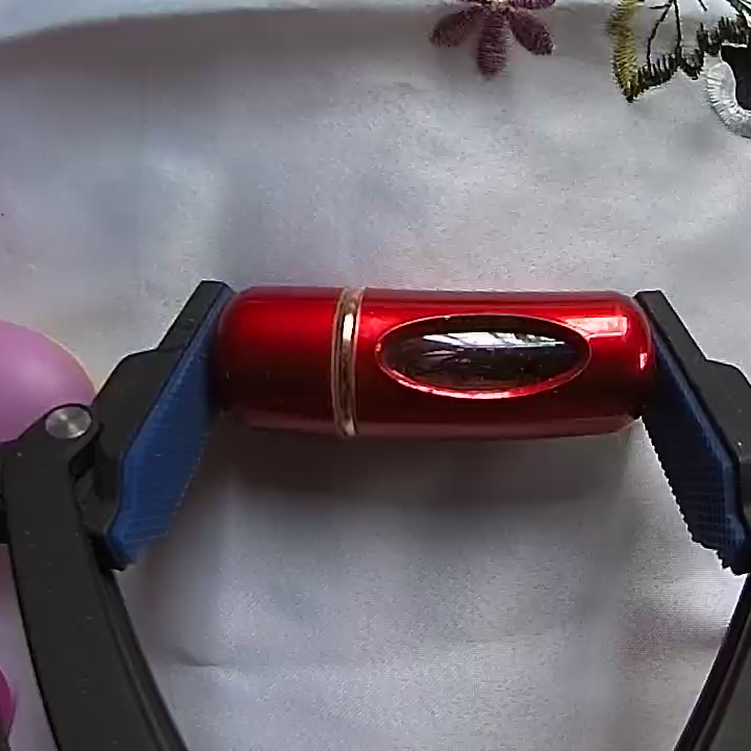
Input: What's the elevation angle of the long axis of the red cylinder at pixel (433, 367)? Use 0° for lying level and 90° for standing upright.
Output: 5°.
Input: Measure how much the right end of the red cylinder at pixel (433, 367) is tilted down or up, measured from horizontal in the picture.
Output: 3° down.
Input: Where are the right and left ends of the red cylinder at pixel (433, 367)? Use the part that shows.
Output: (653, 367) and (214, 347)
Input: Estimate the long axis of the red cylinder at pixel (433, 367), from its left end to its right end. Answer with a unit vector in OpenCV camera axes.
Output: [0.99, 0.06, -0.08]
